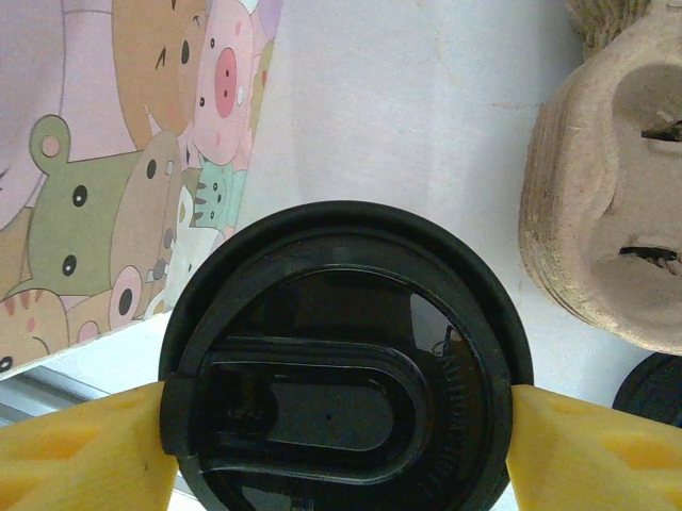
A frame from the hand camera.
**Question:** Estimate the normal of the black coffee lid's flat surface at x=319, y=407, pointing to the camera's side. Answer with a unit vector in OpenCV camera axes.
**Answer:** x=0.00, y=-0.04, z=-1.00

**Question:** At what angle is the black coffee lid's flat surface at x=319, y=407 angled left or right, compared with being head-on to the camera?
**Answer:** left by 3 degrees

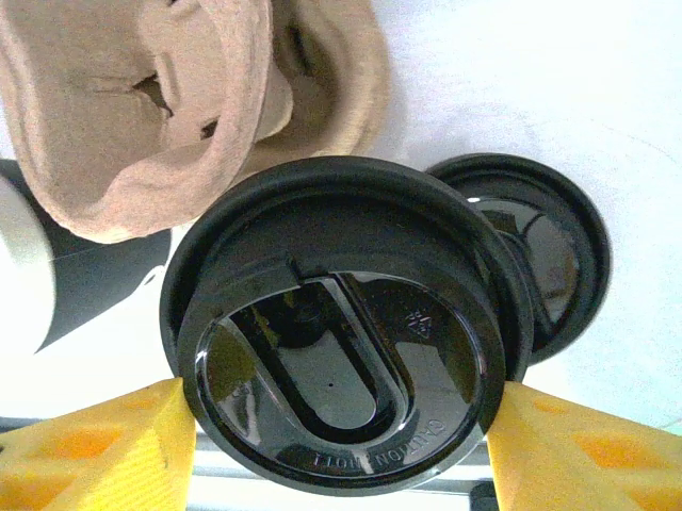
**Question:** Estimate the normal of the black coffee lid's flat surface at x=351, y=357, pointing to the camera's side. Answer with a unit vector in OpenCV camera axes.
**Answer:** x=-0.03, y=0.41, z=-0.91

